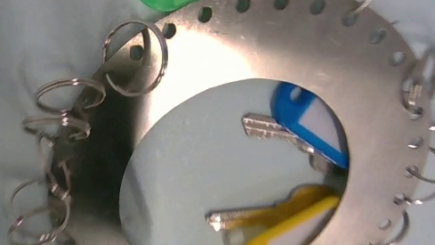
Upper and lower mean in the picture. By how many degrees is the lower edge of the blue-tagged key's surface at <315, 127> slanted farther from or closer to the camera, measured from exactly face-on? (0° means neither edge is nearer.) 5 degrees farther from the camera.
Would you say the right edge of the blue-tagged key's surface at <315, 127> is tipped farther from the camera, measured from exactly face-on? Yes.
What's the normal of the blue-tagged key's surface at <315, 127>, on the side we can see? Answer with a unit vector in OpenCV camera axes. (0.56, 0.02, -0.83)
